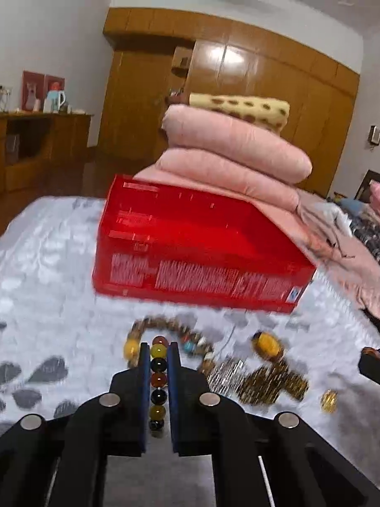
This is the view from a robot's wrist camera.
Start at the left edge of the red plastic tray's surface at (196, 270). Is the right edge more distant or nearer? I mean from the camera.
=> more distant
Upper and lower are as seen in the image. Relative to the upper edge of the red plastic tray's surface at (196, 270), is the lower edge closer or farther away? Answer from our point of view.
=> farther away
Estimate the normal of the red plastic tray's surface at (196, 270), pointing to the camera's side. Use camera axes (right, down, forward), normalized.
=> x=0.18, y=0.48, z=-0.86
